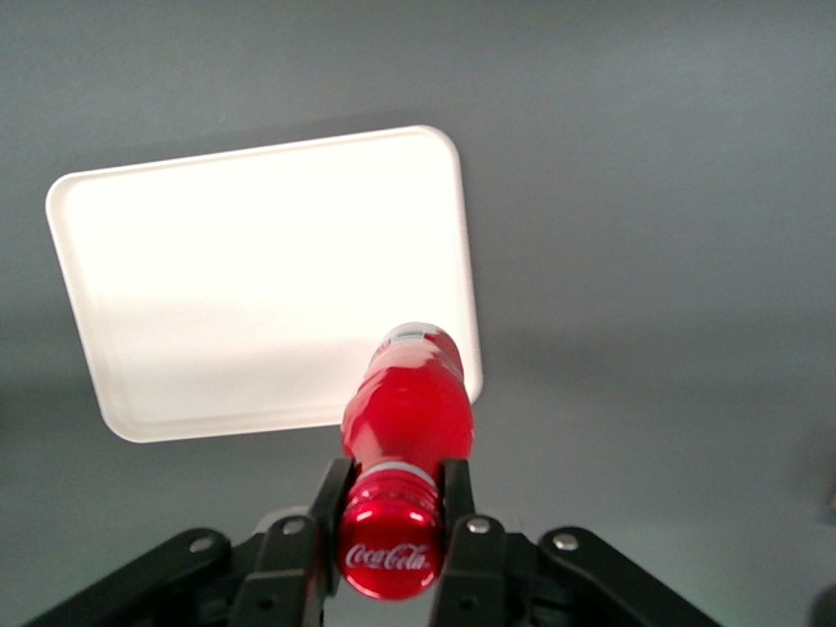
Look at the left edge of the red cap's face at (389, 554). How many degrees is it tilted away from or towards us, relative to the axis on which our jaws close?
0 degrees
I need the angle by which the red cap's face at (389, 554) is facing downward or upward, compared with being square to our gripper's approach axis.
down by 2 degrees
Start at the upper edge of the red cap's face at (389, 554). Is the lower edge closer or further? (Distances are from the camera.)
further
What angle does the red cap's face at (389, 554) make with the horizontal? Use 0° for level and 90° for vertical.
2 degrees
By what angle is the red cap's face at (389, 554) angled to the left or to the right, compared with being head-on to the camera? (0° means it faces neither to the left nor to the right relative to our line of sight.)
left by 4 degrees
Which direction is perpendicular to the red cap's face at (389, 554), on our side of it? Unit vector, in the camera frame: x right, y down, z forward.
[-0.01, 0.17, -0.99]
